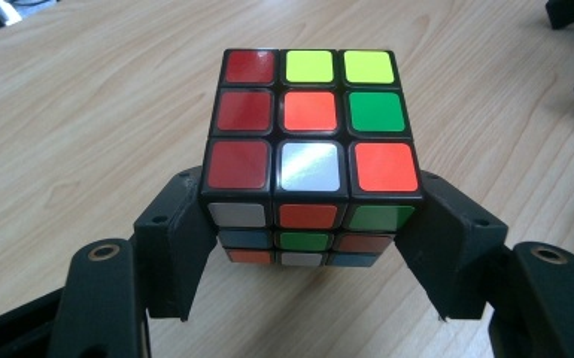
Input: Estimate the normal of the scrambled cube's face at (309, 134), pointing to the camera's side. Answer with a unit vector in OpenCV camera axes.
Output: (0.02, -0.44, -0.90)
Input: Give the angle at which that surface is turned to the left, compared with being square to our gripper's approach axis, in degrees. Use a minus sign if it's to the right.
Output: 1
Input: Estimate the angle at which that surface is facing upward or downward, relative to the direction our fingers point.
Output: up by 43 degrees
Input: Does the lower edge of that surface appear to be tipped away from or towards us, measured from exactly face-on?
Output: towards
